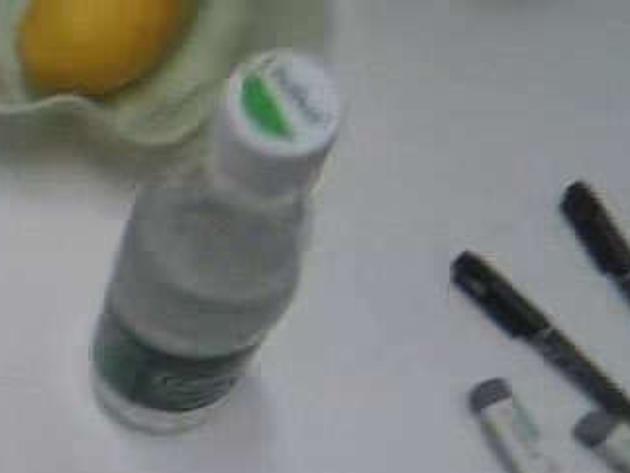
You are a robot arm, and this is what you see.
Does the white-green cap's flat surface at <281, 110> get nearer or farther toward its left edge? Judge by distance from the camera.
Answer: nearer
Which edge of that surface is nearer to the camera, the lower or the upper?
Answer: lower
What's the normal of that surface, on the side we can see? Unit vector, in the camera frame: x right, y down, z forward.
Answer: [0.31, -0.51, -0.80]
